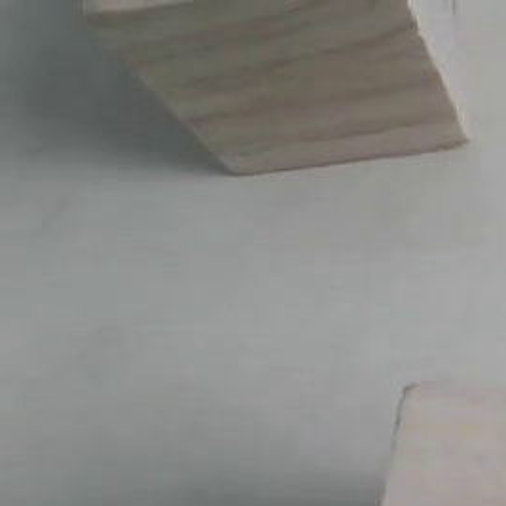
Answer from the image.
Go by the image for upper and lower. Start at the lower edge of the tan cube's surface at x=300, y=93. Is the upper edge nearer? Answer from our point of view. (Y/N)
Y
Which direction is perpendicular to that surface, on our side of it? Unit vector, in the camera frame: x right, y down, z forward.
(-0.04, 0.93, -0.37)
